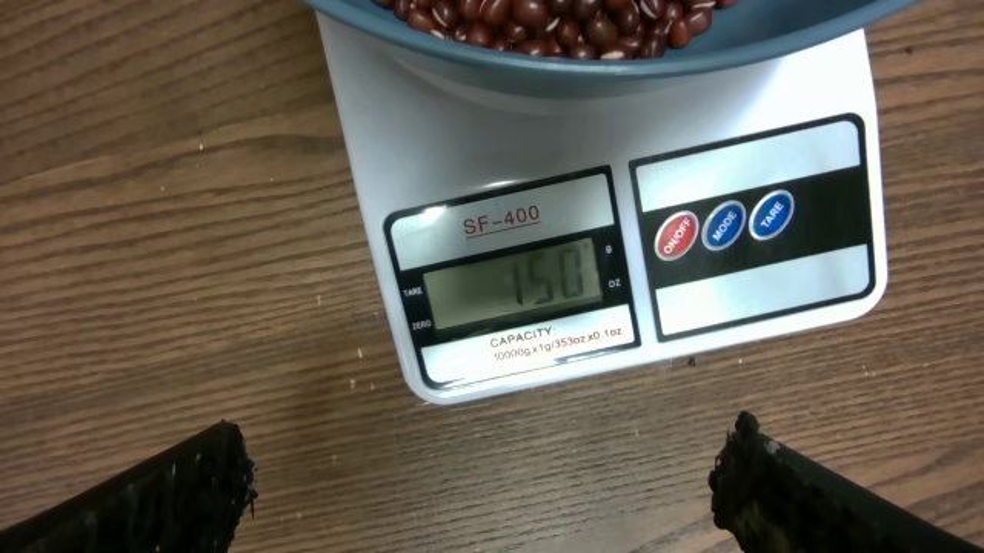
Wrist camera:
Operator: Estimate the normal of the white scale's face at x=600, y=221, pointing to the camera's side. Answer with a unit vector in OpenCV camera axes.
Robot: x=0.01, y=0.16, z=-0.99
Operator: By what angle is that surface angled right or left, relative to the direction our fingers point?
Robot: 1 degree right
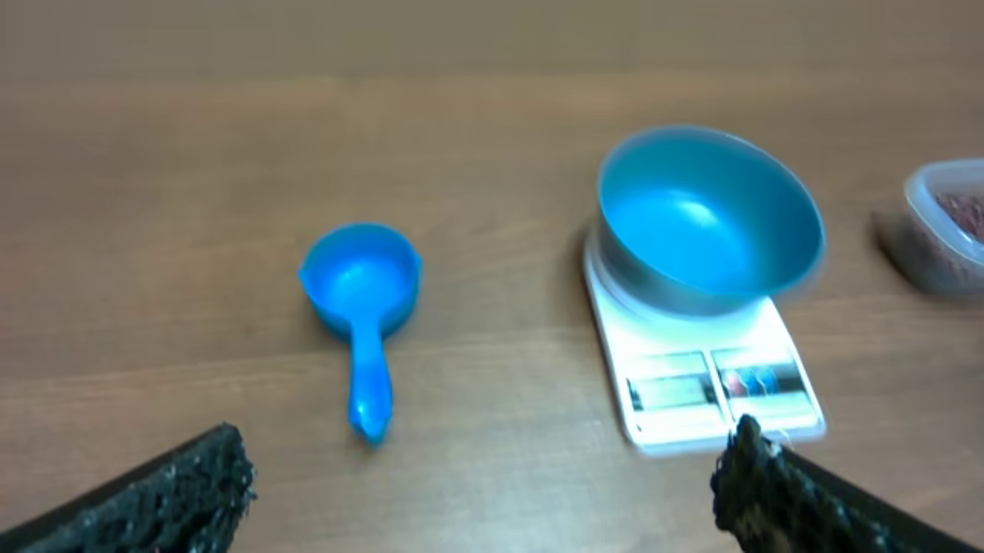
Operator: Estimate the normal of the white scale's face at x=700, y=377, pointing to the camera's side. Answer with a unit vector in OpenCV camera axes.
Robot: x=0.09, y=-0.48, z=-0.87
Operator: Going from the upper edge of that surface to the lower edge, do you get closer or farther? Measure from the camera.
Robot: closer
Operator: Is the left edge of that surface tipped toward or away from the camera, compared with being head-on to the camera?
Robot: toward
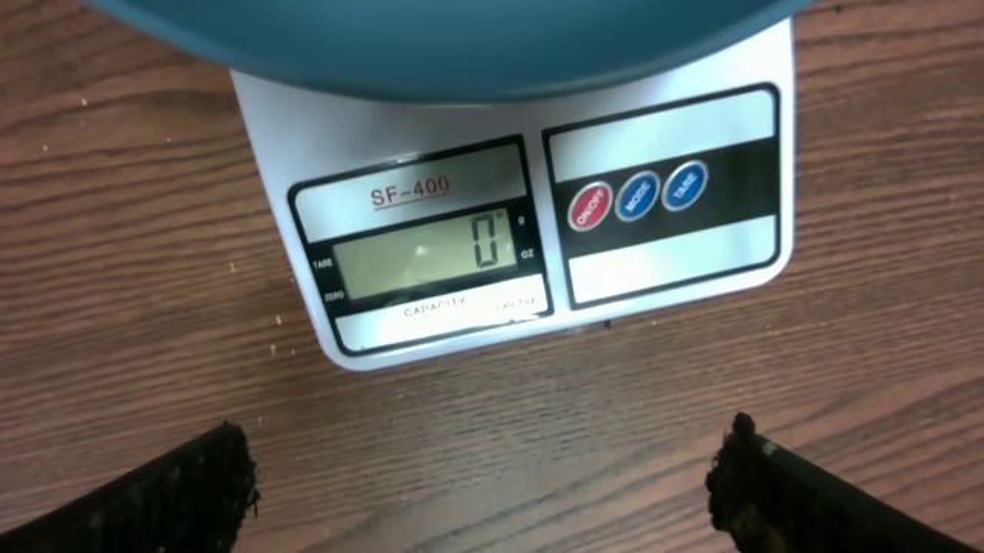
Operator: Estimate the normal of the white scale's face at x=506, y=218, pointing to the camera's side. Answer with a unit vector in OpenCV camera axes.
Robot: x=0.07, y=0.32, z=-0.94
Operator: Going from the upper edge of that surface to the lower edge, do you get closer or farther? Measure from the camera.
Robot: farther
